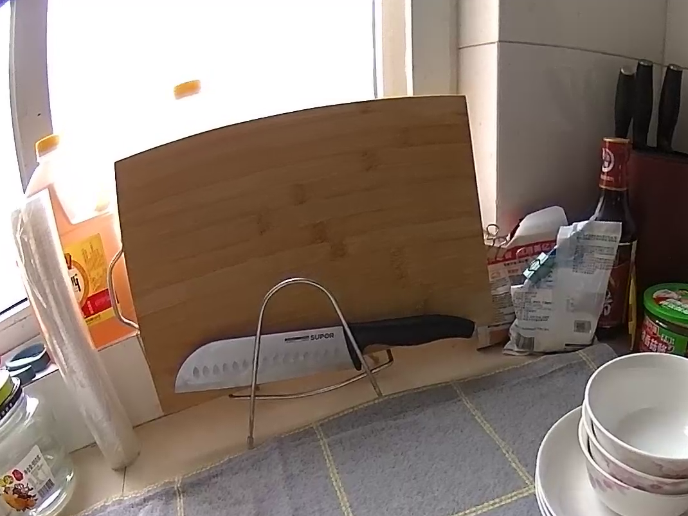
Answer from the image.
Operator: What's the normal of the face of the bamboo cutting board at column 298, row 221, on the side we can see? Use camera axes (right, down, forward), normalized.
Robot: [0.14, -0.03, -0.99]
